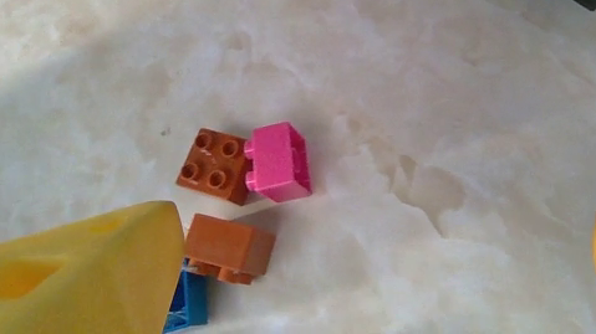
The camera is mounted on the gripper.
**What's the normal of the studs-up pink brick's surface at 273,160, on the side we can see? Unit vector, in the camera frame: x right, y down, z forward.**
x=-0.27, y=-0.25, z=-0.93

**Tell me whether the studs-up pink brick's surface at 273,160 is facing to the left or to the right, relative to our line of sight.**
left

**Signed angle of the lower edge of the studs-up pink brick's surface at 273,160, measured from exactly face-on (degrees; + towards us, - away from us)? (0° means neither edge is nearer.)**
16

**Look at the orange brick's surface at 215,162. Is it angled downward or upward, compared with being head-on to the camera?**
up

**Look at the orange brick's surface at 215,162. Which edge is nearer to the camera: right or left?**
right

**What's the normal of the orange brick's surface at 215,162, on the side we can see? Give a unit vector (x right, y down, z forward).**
x=-0.27, y=-0.25, z=-0.93

